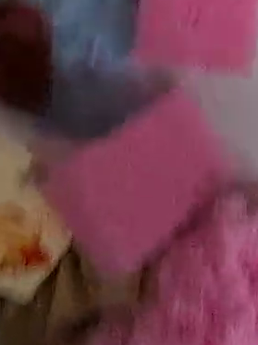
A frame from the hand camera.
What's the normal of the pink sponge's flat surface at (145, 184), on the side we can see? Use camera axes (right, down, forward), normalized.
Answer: (0.53, -0.15, -0.83)
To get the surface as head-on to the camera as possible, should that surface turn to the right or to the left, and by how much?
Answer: Turn it left by 34°
